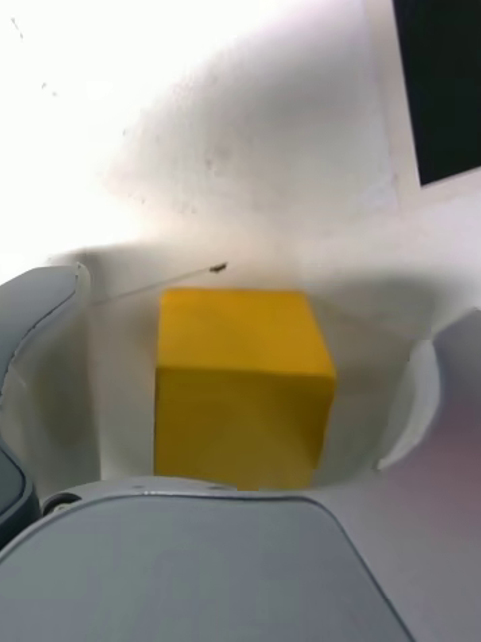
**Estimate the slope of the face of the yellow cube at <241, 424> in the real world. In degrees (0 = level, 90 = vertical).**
10°

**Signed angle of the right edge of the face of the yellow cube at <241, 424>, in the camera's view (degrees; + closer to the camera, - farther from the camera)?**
-5

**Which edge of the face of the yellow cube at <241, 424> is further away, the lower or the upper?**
lower

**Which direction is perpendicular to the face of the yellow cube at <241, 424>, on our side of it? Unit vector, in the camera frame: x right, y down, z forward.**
x=0.09, y=0.35, z=-0.93

